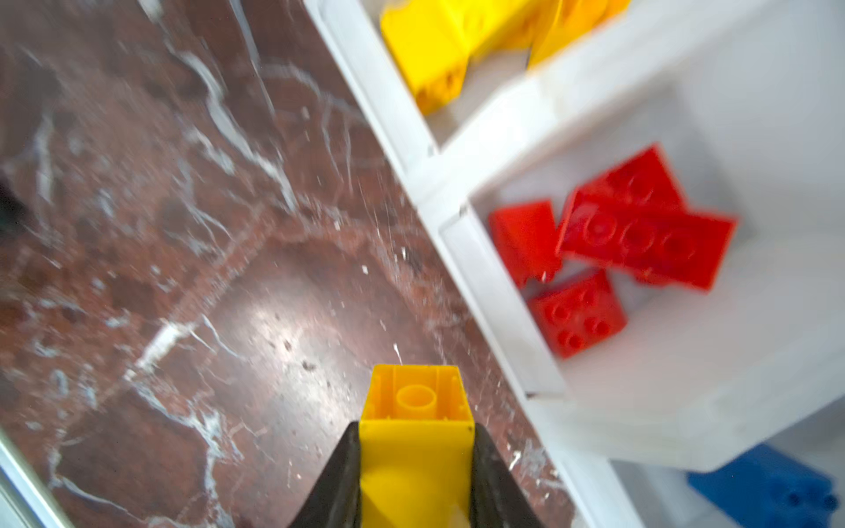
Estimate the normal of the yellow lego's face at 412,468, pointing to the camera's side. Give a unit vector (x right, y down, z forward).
x=0.00, y=0.11, z=-0.99
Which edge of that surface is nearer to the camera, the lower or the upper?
the upper edge
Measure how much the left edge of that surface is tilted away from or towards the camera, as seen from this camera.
away from the camera by 2°
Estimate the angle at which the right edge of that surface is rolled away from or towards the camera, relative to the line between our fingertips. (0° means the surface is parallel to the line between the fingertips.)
towards the camera by 1°
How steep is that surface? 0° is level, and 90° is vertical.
7°
